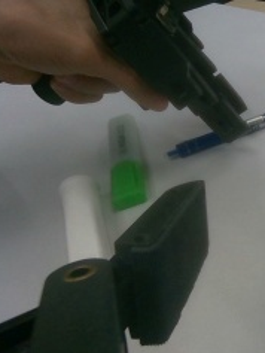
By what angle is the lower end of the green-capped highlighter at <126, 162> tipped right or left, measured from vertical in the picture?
7° right

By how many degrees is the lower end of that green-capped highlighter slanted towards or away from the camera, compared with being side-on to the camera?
54° towards the camera

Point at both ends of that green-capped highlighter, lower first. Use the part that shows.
<131, 208> and <120, 115>

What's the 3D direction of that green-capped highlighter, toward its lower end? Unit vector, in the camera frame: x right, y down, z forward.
x=0.08, y=0.63, z=-0.77

